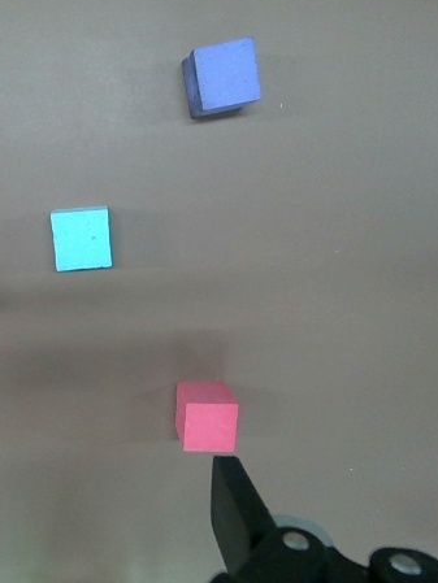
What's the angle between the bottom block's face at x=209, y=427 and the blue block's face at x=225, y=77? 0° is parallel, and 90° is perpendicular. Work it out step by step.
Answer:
Normal (right, down, forward): x=0.22, y=0.28, z=-0.93
Other normal: x=0.13, y=0.35, z=-0.93
Result: 7 degrees
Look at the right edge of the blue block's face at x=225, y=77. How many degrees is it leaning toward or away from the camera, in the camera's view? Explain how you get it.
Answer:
Normal (right, down, forward): x=0.13, y=0.35, z=-0.93
Result: 8 degrees away from the camera
